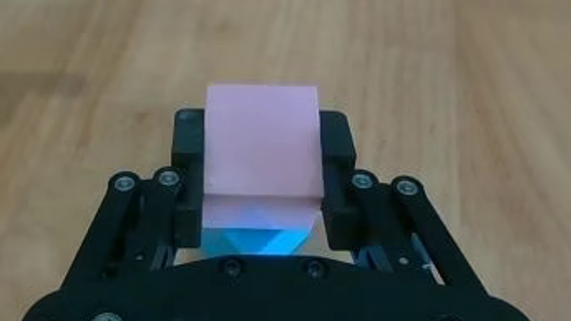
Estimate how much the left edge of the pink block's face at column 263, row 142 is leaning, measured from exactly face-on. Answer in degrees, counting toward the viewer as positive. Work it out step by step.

Normal (right, down, forward): [0.14, -0.38, -0.91]
Result: 7

